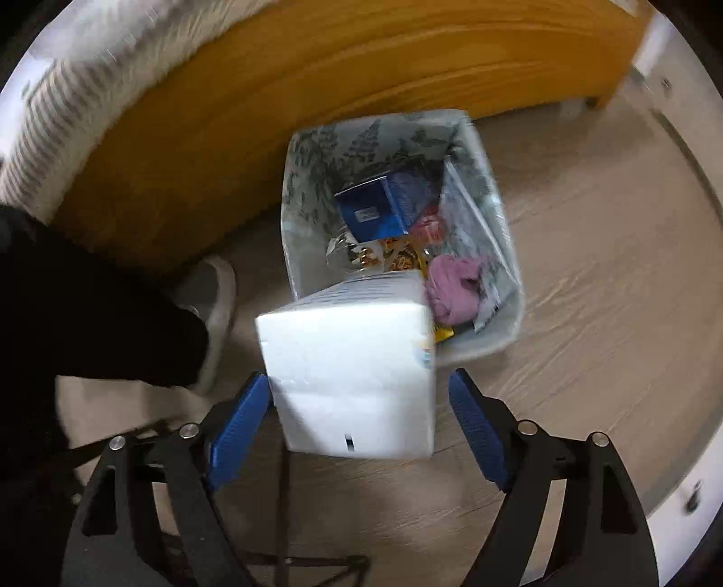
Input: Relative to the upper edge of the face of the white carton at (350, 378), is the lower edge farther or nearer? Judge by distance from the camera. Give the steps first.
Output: Normal (right, down, forward): [-0.19, 0.10, -0.98]
Result: farther
